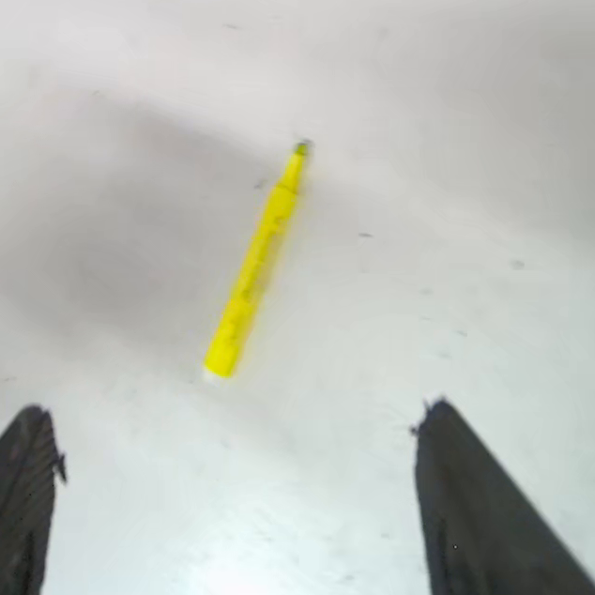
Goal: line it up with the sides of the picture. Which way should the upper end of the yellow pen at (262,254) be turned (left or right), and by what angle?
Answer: turn it 21° left
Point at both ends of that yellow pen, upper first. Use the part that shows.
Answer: (305,141) and (214,376)
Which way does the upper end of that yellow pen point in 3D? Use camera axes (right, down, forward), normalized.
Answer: x=0.39, y=-0.92, z=-0.02
